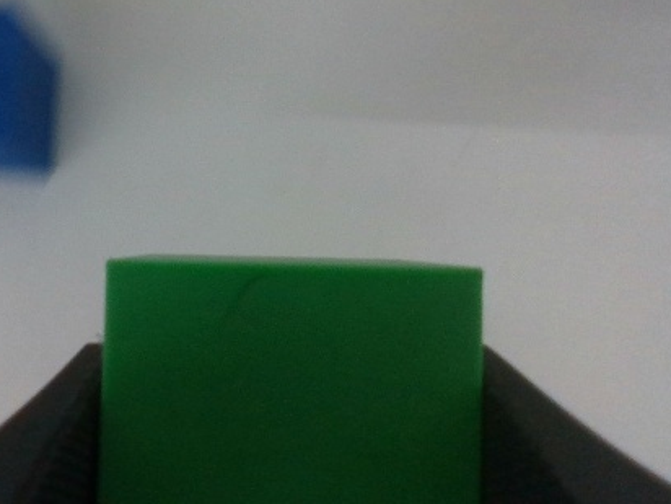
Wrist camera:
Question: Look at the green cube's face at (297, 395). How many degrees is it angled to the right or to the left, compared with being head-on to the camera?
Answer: Right by 5°

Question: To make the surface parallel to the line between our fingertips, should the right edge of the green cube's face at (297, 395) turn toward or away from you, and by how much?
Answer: Turn it toward me by 1°

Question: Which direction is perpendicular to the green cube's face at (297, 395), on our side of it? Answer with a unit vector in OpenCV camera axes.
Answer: x=0.14, y=-0.02, z=-0.99

